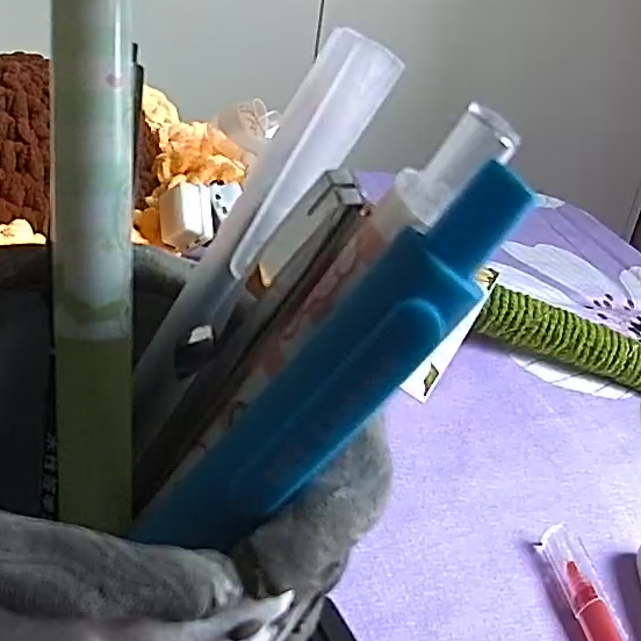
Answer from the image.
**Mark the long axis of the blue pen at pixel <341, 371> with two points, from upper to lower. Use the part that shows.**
<517, 176> and <154, 559>

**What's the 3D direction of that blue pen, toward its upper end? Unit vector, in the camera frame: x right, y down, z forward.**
[0.63, -0.70, -0.34]

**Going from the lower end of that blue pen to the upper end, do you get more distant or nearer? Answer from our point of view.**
nearer

